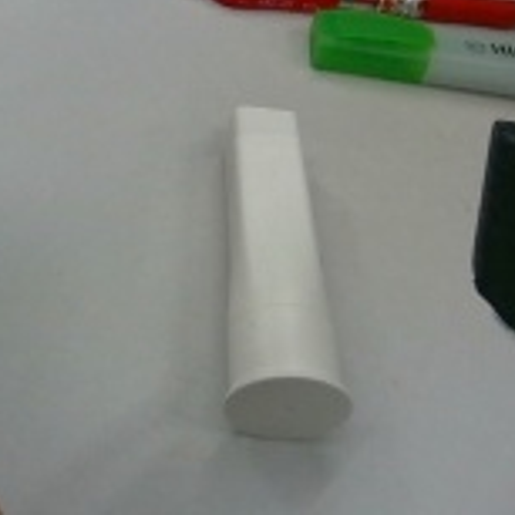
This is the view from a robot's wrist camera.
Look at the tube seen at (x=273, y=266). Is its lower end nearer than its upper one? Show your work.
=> Ends: lower (x=287, y=440); upper (x=261, y=107)
Axis, upper to lower (right, down, forward): (0.04, 0.79, -0.62)
Result: Yes.
